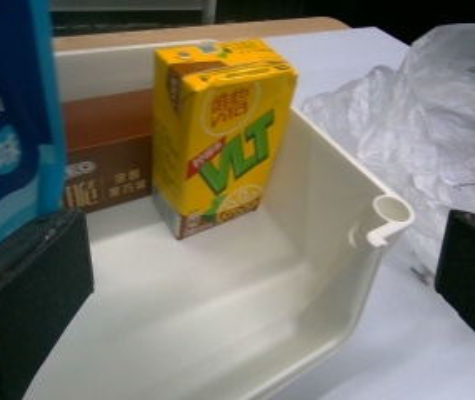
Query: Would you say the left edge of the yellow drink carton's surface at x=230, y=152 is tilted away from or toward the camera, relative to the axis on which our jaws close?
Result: Toward
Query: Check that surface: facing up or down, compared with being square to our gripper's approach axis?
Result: Down
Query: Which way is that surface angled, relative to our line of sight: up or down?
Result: Down
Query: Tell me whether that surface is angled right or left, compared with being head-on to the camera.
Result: Right
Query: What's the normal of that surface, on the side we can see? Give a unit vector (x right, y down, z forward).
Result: [0.55, 0.64, -0.54]
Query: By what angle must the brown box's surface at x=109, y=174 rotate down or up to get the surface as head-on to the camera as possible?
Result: Turn it 41° up
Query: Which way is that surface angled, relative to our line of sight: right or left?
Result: Right
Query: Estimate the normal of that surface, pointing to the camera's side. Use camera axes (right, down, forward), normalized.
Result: [0.54, 0.66, -0.52]
